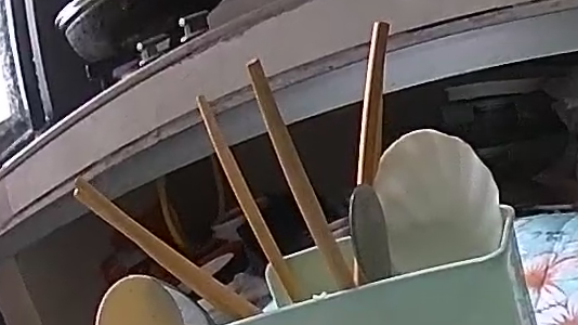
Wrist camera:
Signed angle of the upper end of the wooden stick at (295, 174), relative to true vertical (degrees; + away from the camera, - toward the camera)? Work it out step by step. Ends: upper (251, 60); lower (347, 287)
Axis, lower to upper (right, down, forward): (-0.38, -0.78, -0.50)
Up: (-0.32, -0.94, -0.12)
Result: -23
